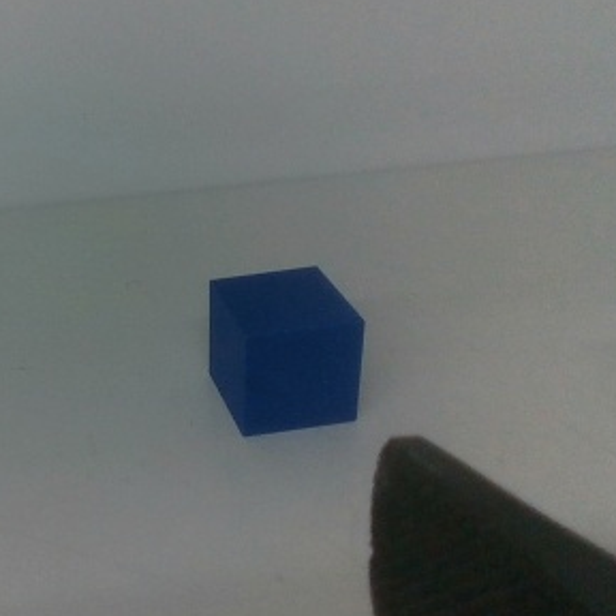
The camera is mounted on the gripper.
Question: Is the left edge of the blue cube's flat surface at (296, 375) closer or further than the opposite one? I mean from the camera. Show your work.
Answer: Normal (right, down, forward): (0.32, 0.54, -0.78)
Result: Closer

